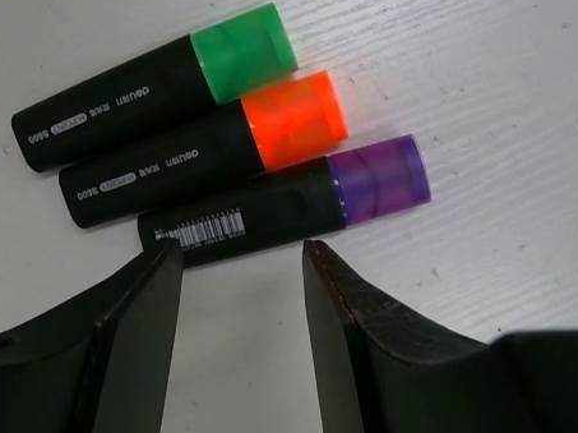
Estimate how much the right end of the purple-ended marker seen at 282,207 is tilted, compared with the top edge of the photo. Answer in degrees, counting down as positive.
-17
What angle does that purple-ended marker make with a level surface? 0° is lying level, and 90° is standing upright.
3°
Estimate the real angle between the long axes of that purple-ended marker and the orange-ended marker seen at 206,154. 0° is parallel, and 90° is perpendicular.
3°
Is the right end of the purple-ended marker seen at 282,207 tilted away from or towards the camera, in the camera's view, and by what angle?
3° towards
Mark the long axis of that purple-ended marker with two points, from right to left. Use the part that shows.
423,164 and 143,250
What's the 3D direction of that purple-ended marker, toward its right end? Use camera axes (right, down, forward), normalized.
x=0.96, y=-0.29, z=-0.05
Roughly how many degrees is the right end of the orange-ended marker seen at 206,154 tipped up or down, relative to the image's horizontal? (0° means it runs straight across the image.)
21° up
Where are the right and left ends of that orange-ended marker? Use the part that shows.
340,103 and 67,206
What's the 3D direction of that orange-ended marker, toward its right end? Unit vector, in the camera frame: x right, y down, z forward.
x=0.94, y=-0.34, z=-0.05
